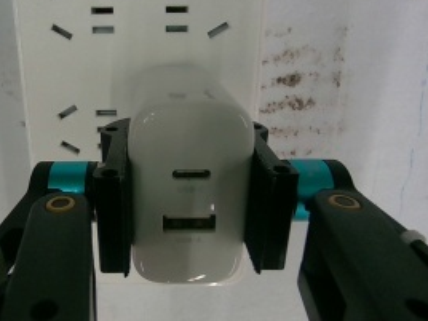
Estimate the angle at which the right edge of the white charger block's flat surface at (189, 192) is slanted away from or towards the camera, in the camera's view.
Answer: 8° away from the camera
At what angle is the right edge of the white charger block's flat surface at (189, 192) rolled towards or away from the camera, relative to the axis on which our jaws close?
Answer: 0°
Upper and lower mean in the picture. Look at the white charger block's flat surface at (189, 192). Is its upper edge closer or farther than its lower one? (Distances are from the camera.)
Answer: closer
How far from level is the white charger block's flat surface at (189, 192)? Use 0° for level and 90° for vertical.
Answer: 1°
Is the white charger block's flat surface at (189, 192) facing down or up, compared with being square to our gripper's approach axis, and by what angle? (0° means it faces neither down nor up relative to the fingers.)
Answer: 3° up
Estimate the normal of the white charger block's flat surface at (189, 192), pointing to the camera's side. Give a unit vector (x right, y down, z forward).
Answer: [0.19, 0.34, -0.92]
